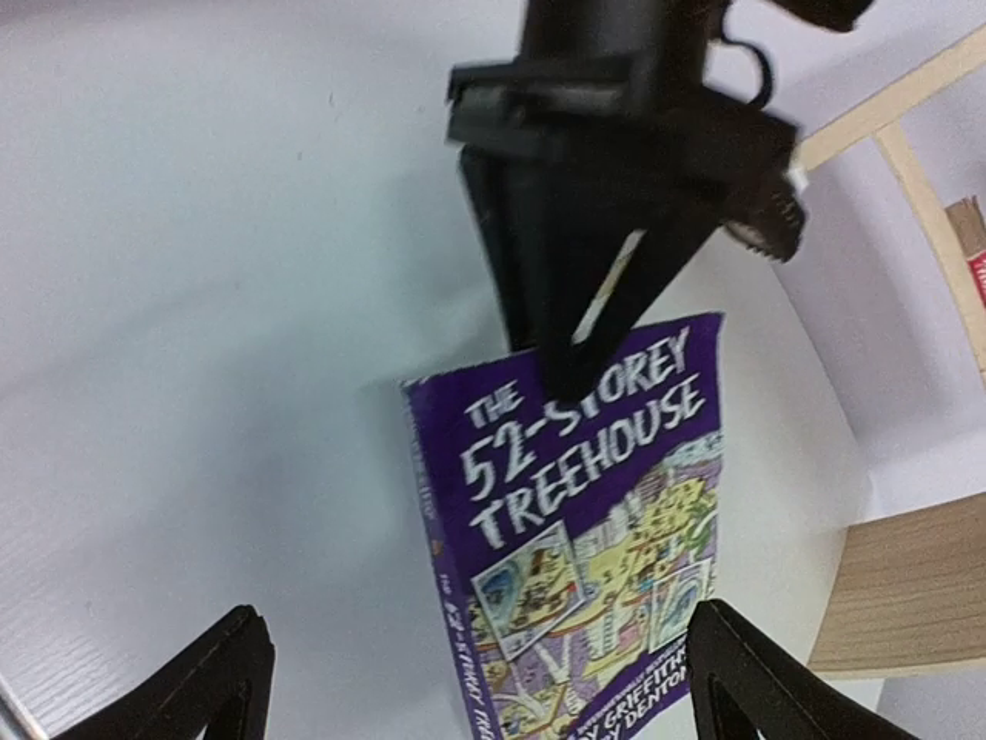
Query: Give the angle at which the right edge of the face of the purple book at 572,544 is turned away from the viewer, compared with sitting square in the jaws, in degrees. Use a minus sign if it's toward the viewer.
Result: 30
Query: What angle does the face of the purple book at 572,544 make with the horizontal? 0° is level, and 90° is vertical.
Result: 22°.
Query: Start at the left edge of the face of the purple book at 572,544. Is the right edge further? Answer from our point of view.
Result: Yes.
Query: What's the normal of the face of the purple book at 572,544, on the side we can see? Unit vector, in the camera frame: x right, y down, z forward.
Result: [0.53, 0.06, -0.85]
